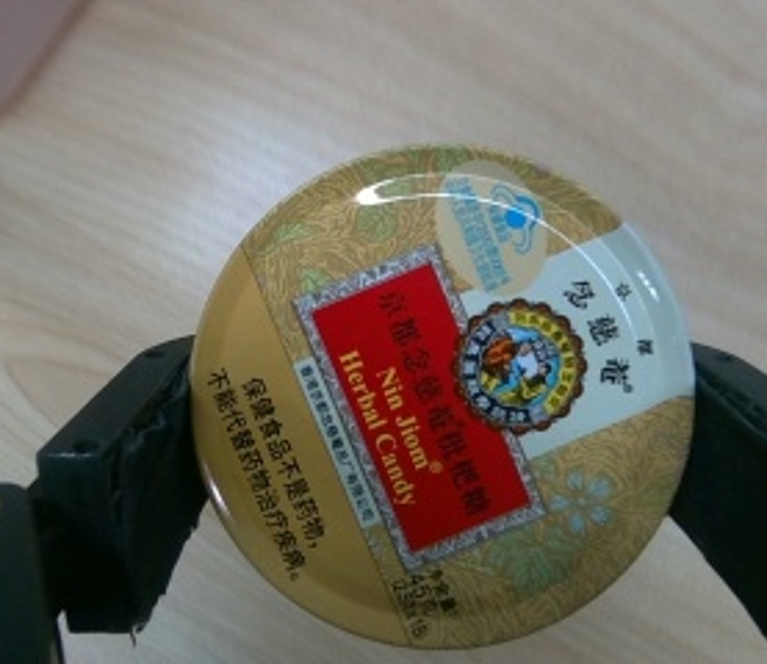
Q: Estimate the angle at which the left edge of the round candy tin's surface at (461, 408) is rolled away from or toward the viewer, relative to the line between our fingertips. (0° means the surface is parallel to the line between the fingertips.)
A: Away by 1°
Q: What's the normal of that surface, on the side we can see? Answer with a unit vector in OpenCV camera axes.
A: [-0.01, 0.03, -1.00]
